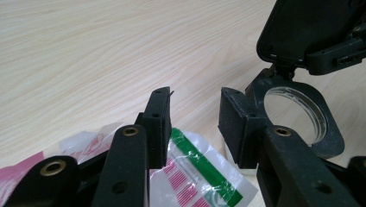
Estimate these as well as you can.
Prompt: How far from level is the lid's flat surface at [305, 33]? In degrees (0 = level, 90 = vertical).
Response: 75°

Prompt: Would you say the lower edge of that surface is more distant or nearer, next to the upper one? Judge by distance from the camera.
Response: more distant

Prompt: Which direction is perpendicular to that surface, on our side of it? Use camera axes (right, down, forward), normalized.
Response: (-0.02, 0.66, -0.75)

